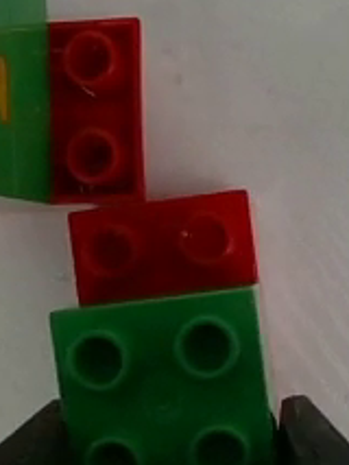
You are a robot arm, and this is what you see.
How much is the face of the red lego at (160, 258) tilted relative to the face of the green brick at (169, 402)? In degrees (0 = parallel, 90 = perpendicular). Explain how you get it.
Normal (right, down, forward): x=-0.07, y=0.01, z=-1.00
Other normal: x=-0.14, y=0.04, z=-0.99
Result: 4°

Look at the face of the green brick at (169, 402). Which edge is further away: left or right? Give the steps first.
Normal (right, down, forward): x=-0.14, y=0.04, z=-0.99
Result: The left edge

